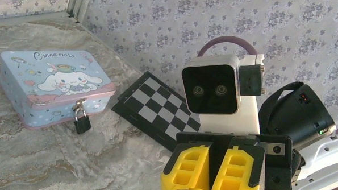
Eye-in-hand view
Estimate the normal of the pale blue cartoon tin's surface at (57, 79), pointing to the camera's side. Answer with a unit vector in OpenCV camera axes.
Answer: x=0.52, y=-0.66, z=-0.54
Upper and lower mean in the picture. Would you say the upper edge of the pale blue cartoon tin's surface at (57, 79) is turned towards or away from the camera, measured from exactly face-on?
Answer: Away from the camera
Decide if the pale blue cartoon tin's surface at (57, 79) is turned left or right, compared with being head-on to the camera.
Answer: Right
